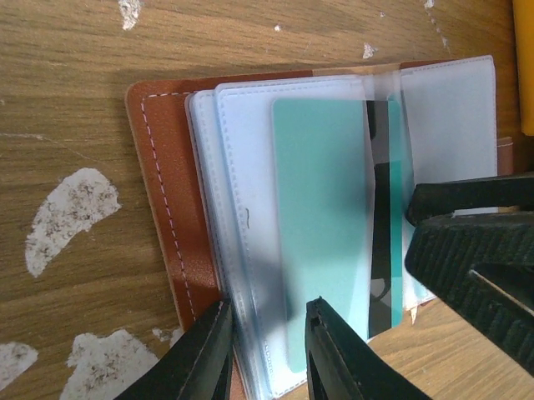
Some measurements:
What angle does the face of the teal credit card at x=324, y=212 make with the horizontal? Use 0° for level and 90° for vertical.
1°.
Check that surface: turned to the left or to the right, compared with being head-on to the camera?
To the right.
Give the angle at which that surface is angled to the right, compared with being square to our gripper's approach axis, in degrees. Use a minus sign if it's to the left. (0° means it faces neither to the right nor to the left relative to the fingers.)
31
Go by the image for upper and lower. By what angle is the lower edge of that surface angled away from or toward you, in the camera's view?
8° away from me.
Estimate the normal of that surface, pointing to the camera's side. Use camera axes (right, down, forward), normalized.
[0.50, 0.08, -0.86]
